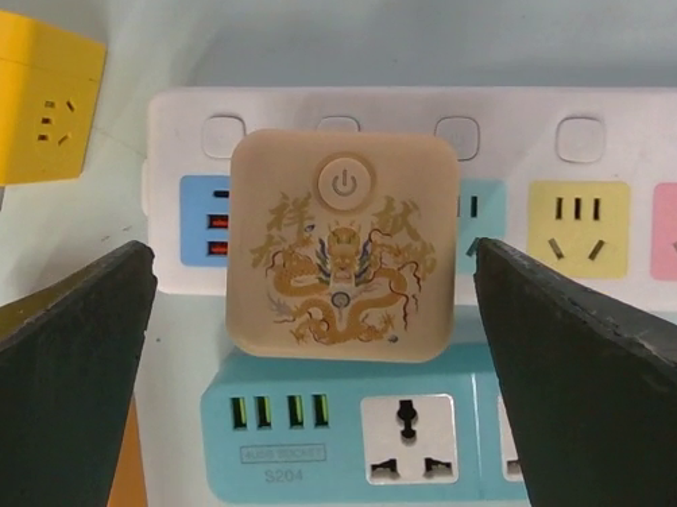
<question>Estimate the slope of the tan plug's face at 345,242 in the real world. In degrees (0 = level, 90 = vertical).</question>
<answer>3°</answer>
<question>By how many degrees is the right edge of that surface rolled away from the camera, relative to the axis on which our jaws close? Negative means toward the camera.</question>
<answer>-6</answer>
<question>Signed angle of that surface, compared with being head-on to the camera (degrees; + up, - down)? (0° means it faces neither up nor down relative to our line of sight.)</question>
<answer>-6</answer>
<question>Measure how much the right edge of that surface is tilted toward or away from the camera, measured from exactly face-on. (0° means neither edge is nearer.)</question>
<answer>3° toward the camera</answer>
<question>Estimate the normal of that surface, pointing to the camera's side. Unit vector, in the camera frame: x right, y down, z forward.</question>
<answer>(-0.07, 0.12, -0.99)</answer>
